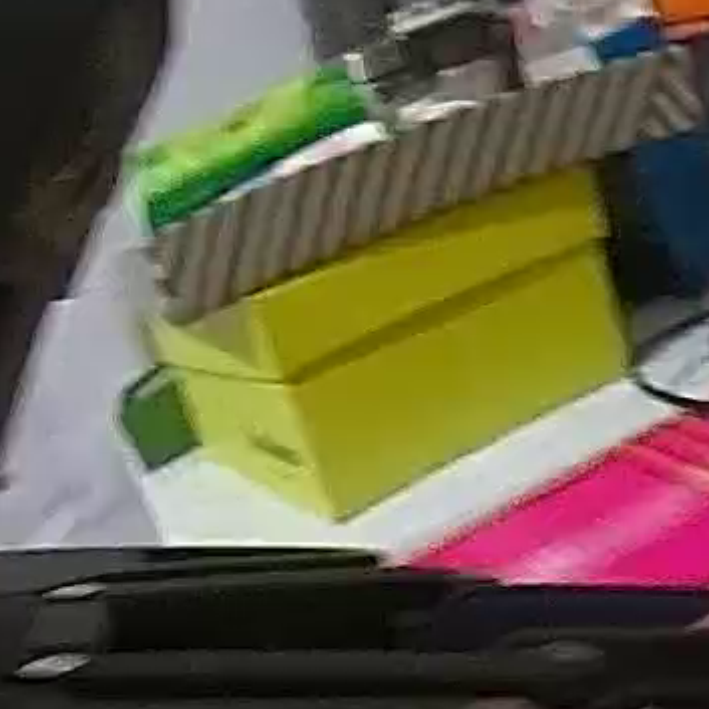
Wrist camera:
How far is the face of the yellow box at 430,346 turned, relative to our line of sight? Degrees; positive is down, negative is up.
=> 6
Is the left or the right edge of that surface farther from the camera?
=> the right edge
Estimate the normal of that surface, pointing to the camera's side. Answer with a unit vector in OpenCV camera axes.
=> [0.28, 0.10, -0.95]
